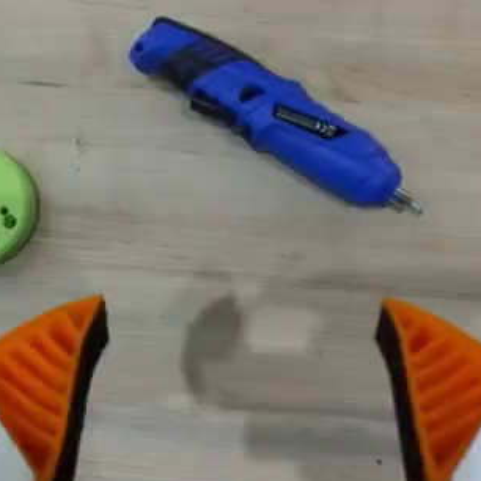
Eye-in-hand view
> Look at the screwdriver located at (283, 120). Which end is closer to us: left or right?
Right.
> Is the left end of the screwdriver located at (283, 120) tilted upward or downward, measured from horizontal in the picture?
Up.
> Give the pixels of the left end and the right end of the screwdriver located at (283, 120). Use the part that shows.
(141, 26) and (420, 211)
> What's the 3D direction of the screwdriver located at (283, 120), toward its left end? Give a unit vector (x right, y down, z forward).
(-0.81, -0.57, 0.14)
